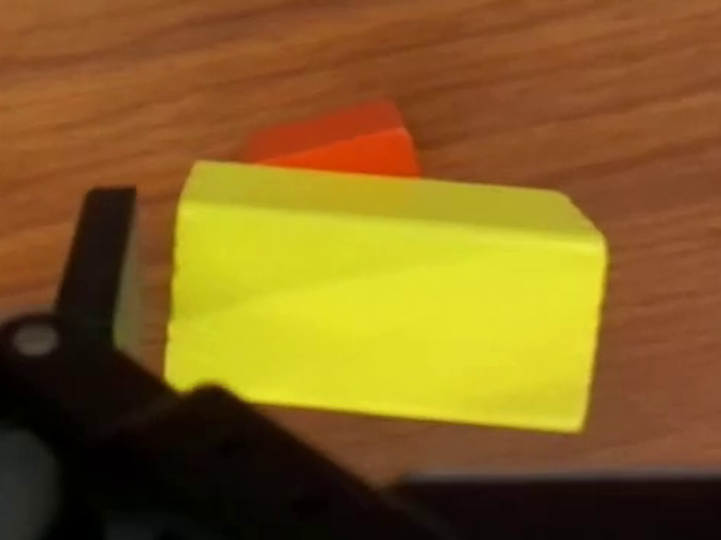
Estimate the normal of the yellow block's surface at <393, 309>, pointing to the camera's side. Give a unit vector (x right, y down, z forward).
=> (-0.07, 0.31, -0.95)
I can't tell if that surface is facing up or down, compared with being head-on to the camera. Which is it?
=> Down.
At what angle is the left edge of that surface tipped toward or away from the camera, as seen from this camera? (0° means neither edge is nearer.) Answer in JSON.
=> {"direction": "away", "degrees": 2}
